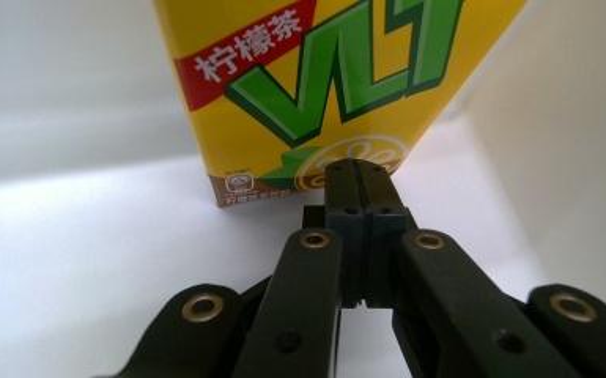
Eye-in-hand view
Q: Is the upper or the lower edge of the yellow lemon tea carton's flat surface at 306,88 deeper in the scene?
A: Lower.
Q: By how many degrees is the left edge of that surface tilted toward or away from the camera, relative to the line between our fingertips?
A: 15° toward.
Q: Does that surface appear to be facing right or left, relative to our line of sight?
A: Right.
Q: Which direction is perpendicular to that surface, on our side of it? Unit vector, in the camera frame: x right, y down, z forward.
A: (0.22, 0.89, -0.41)
